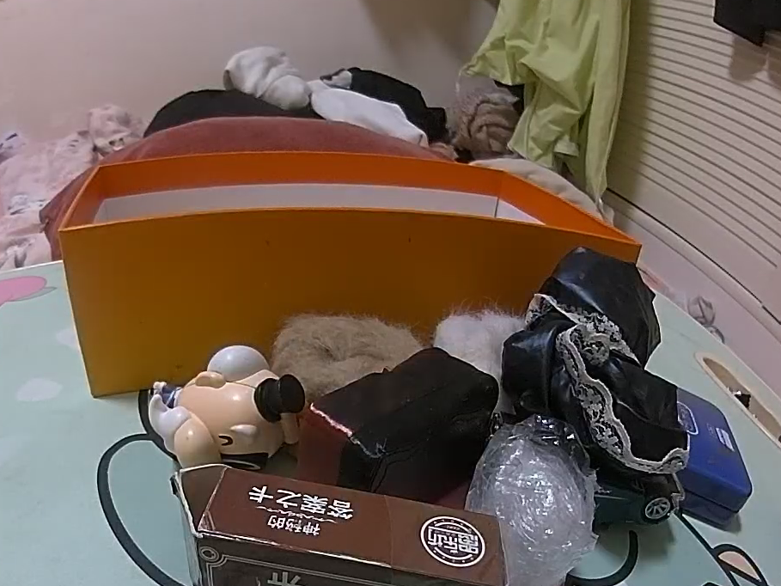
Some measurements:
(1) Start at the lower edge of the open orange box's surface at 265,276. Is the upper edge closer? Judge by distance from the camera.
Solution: yes
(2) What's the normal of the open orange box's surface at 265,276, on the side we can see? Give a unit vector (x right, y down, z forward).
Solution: (0.29, 0.40, -0.87)
